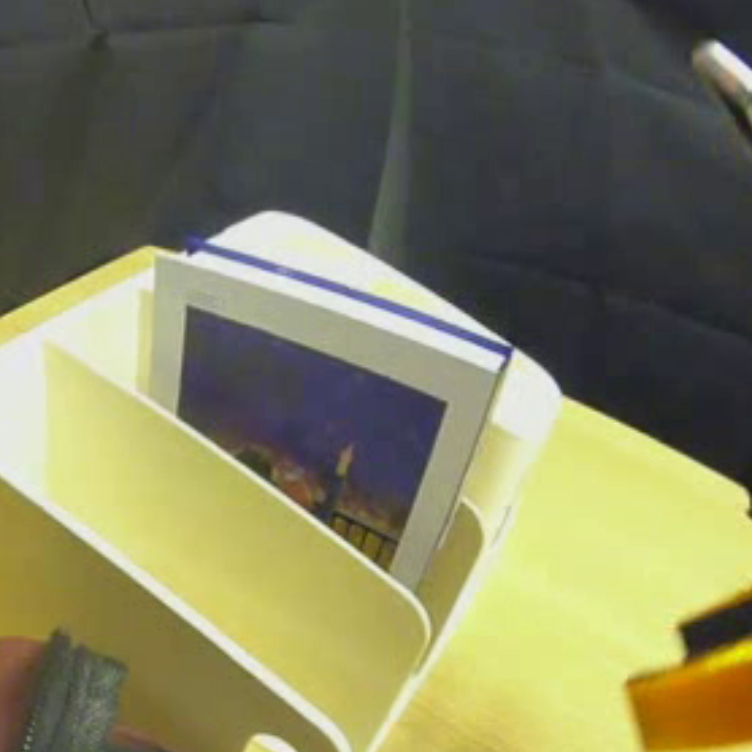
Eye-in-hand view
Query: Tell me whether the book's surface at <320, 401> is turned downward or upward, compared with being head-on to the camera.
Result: Downward.
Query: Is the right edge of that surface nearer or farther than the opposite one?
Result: Nearer.
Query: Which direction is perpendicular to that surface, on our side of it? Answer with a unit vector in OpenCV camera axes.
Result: (-0.37, 0.36, -0.86)
